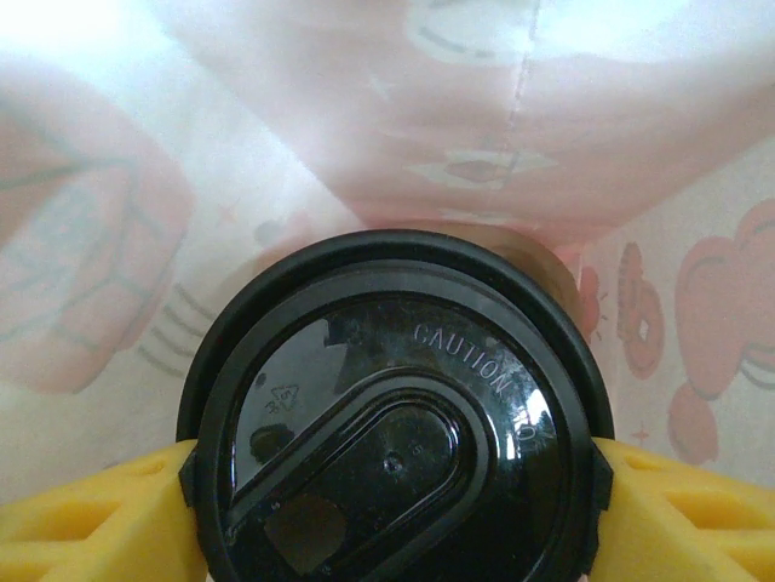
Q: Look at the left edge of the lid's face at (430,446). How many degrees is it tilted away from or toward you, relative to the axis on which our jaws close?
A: 1° away from me
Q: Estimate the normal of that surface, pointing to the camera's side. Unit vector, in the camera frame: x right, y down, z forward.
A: (-0.03, -0.10, -0.99)
